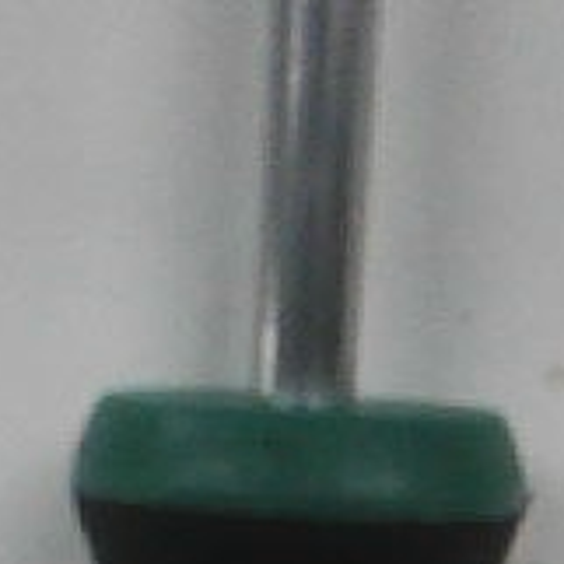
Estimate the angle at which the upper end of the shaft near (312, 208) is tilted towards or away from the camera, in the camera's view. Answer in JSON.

{"direction": "away", "degrees": 5}

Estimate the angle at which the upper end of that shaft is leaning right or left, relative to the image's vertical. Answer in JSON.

{"direction": "right", "degrees": 2}

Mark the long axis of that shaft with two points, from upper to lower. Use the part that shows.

(321, 0) and (303, 401)

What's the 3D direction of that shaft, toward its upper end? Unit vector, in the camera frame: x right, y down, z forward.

[0.04, -1.00, 0.05]

